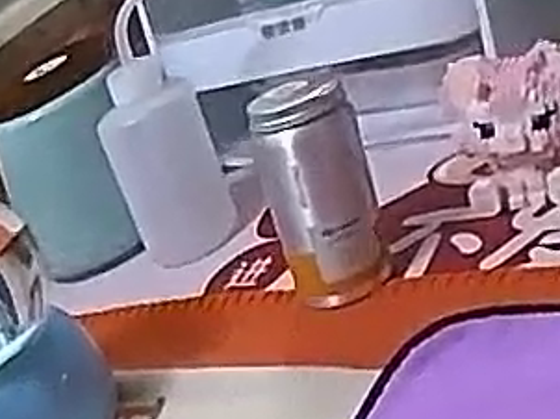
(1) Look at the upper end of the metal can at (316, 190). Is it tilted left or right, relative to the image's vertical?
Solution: left
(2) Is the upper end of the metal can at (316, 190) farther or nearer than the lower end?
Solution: nearer
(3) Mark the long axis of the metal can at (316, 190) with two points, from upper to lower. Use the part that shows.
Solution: (287, 80) and (347, 299)
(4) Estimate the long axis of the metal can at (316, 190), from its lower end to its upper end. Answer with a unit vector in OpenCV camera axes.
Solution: (-0.31, -0.90, -0.31)
